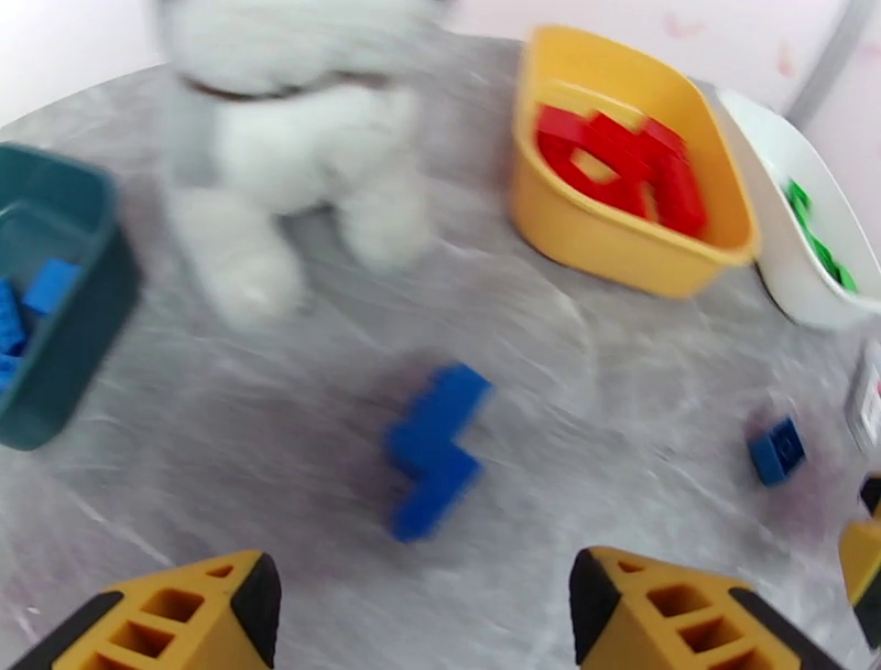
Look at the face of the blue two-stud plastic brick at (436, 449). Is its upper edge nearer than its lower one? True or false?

False

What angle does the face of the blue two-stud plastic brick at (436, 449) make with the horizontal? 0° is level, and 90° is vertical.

0°

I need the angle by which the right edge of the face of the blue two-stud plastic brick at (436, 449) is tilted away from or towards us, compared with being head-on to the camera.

Away by 7°

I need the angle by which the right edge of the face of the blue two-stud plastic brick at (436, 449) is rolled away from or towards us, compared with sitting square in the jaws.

Away by 5°

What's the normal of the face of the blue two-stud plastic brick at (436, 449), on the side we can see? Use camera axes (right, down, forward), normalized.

x=0.13, y=-0.45, z=-0.88

